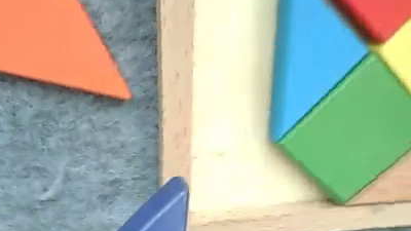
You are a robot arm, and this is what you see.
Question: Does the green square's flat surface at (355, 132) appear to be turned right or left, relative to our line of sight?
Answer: right

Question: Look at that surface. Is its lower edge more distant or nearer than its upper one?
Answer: more distant

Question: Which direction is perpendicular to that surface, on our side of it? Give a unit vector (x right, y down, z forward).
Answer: (0.22, 0.28, -0.93)

